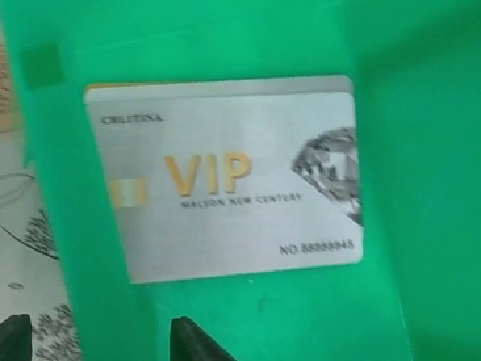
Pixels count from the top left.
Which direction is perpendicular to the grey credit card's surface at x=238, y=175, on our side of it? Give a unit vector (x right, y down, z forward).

[0.34, -0.08, -0.94]

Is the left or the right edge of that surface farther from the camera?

right

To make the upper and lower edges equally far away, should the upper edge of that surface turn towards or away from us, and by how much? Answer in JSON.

{"turn": "towards", "degrees": 6}

